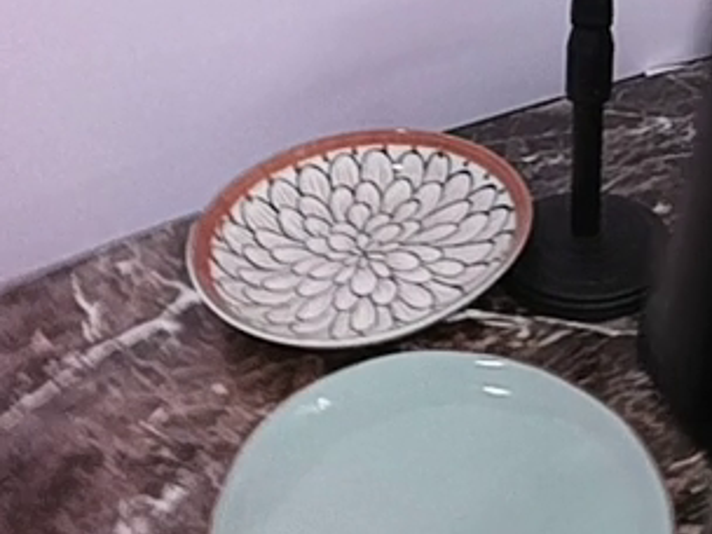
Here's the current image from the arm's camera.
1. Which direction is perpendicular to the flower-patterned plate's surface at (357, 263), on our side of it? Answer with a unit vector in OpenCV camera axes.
(-0.16, -0.78, -0.61)
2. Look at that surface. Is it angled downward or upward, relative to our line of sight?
up
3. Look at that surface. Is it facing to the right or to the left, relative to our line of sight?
left
